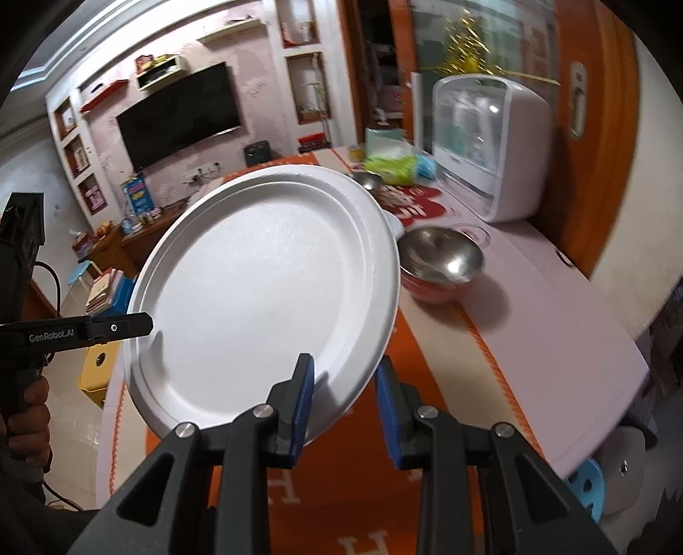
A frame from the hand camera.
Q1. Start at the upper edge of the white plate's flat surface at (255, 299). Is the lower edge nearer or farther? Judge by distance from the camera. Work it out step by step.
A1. Normal (right, down, forward): (-0.24, -0.47, -0.85)
Result: Nearer

